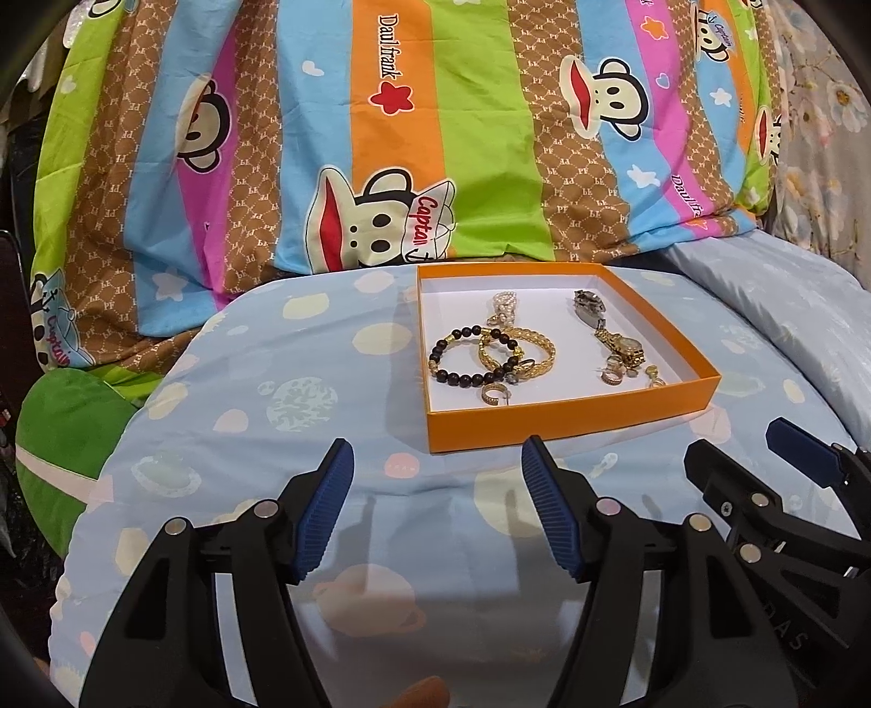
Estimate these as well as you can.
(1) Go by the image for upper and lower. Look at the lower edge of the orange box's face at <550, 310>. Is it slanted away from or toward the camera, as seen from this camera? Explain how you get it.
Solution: Normal (right, down, forward): x=-0.04, y=-0.81, z=-0.59
Result: toward the camera
